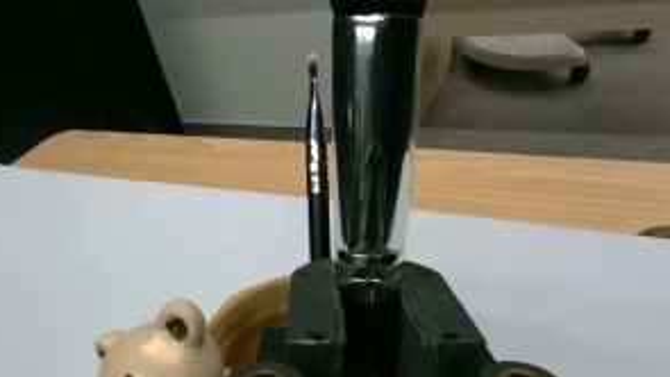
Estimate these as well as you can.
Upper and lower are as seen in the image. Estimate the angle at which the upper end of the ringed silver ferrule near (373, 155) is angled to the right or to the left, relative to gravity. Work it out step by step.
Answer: Ends: upper (380, 14); lower (367, 280)
Axis, lower to upper (right, down, forward): (0.02, -0.97, -0.23)
Up: (-0.17, -0.82, -0.55)
Result: To the right by 11 degrees.
